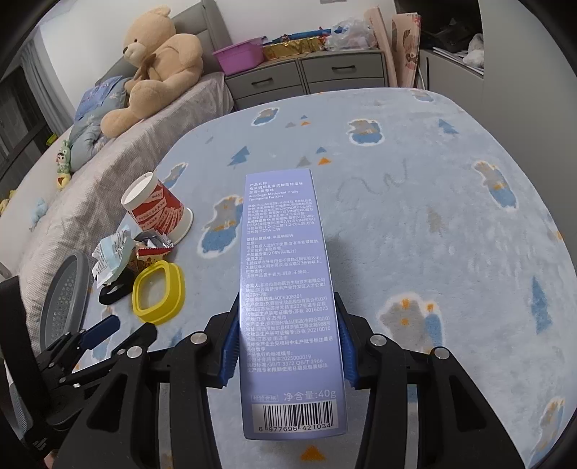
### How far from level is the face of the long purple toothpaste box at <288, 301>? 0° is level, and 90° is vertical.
11 degrees.

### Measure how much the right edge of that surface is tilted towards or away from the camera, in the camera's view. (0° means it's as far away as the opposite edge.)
Towards by 4 degrees.

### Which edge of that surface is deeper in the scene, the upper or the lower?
Upper.

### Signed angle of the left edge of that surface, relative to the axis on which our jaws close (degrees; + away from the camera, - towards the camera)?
4

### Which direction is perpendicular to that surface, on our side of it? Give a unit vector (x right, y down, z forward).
(-0.07, -0.55, -0.83)

